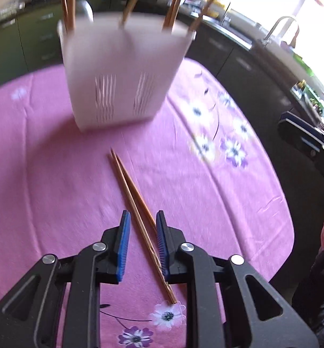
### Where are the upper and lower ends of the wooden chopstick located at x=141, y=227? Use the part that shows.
x=111, y=149 and x=174, y=303

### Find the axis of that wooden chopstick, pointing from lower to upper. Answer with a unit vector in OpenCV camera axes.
[-0.40, -0.88, 0.24]

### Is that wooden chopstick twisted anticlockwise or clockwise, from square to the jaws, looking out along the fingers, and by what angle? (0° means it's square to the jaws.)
anticlockwise by 26°

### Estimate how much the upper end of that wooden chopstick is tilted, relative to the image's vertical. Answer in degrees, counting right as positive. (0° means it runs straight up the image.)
-22

